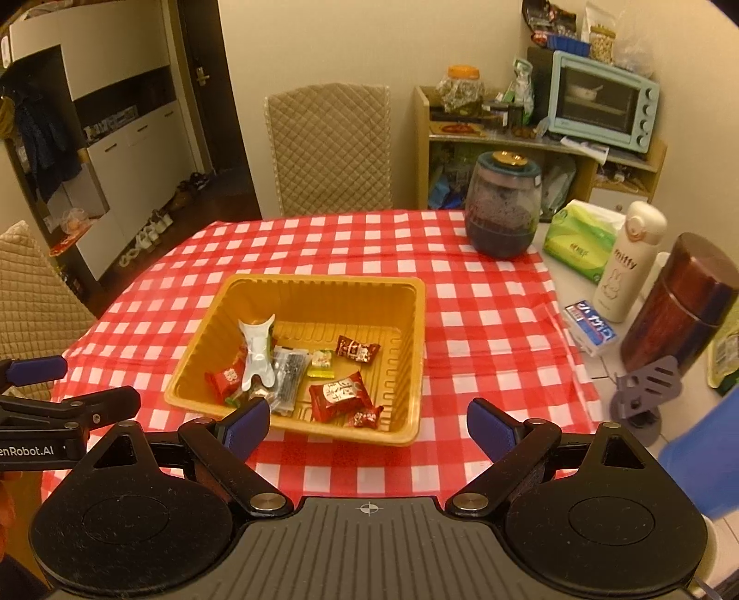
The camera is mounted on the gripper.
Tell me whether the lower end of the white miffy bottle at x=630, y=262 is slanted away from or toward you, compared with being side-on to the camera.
Away.

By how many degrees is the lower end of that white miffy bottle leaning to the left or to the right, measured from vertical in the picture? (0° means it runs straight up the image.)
Left by 22°.

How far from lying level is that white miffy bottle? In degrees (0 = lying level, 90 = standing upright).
88°.

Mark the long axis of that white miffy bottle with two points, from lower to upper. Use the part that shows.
x=605, y=318 and x=651, y=205

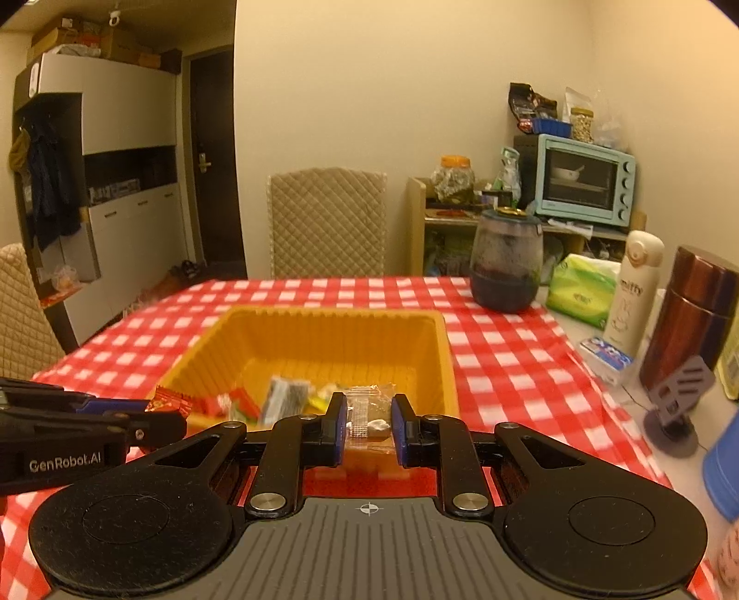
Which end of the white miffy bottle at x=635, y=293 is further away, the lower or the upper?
Lower.

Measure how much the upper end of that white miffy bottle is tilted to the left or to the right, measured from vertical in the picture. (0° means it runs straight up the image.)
Right by 14°.

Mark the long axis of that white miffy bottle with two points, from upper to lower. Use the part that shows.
x=647, y=232 and x=617, y=352

